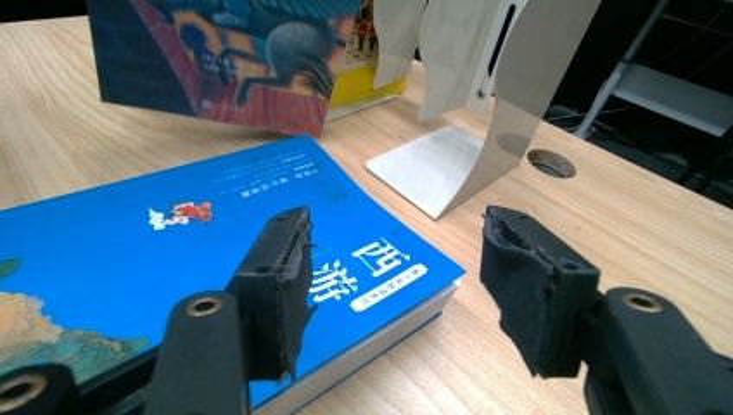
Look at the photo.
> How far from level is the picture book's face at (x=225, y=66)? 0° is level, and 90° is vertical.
82°
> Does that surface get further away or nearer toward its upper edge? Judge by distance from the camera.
Nearer
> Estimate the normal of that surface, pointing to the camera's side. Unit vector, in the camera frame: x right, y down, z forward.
(0.33, 0.58, -0.75)
